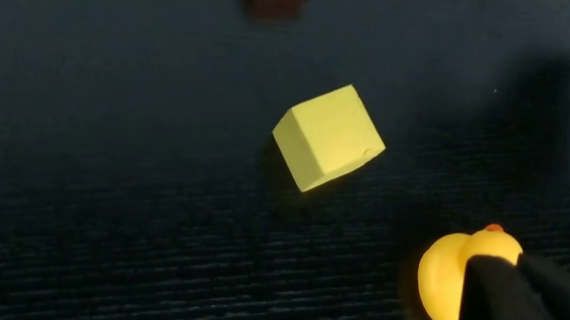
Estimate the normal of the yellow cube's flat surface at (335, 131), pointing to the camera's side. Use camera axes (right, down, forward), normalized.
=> [0.28, -0.17, -0.95]
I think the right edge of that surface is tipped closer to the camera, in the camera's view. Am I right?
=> No.
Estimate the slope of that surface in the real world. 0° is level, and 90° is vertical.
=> 9 deg.
